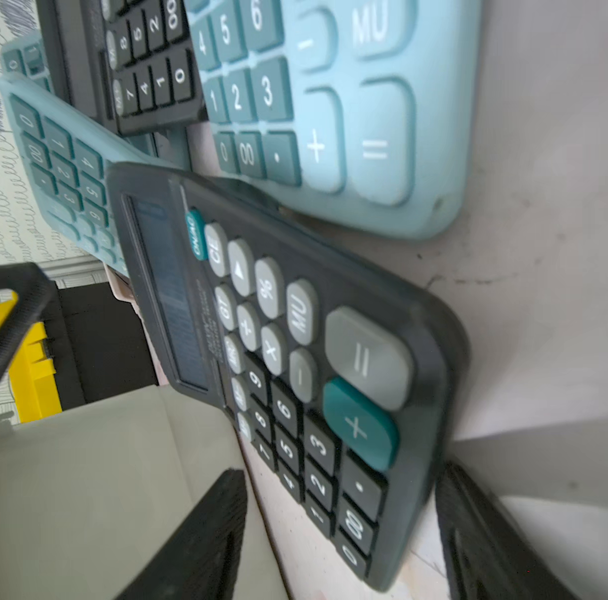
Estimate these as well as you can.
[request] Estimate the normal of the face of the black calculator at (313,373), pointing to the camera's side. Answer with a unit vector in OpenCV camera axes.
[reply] [-0.74, 0.38, -0.55]
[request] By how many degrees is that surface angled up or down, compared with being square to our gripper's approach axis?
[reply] Down by 4 degrees
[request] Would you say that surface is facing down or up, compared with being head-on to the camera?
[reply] Down
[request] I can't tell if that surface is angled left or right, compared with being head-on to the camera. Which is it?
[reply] Left
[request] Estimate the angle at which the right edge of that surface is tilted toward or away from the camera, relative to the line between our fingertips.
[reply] Toward by 43 degrees
